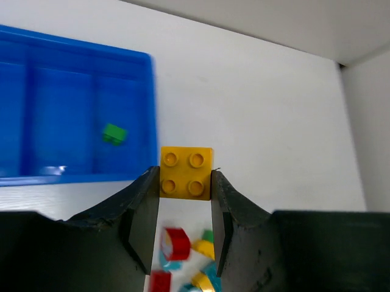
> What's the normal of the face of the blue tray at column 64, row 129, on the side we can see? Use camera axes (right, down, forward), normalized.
[0.46, -0.21, -0.87]
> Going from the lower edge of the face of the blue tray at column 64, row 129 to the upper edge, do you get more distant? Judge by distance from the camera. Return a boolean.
True
